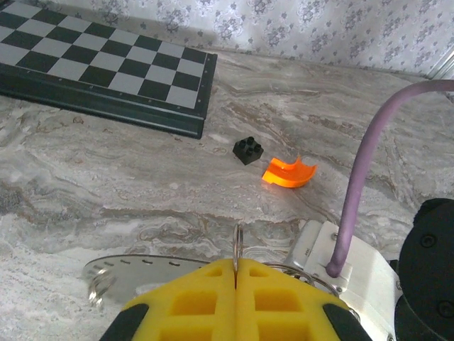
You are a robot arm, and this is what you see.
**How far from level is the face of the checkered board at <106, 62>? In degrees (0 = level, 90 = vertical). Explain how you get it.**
Normal (right, down, forward): (0.23, -0.60, -0.76)
Up: (0.23, -0.61, -0.76)
Result: 0°

